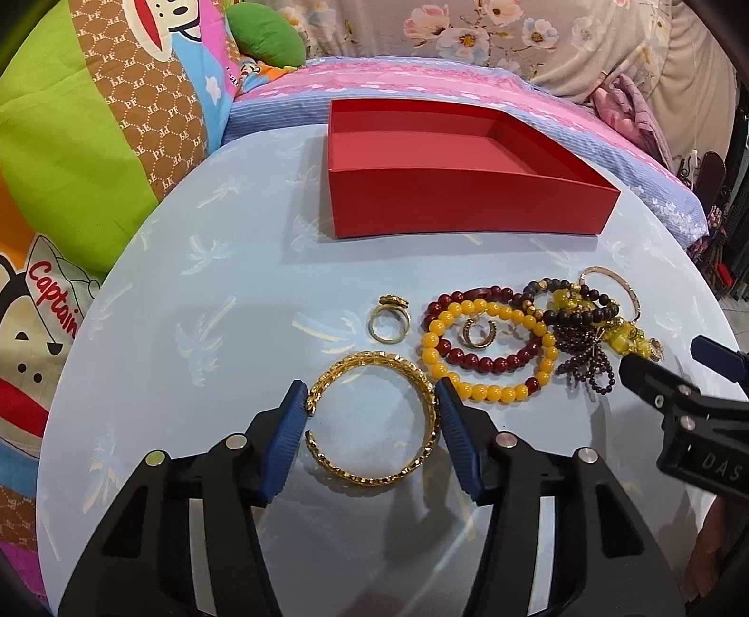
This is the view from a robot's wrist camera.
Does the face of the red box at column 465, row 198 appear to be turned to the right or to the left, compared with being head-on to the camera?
right
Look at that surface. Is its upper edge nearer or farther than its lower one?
nearer
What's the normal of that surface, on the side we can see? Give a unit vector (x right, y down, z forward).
[0.13, 0.80, -0.59]
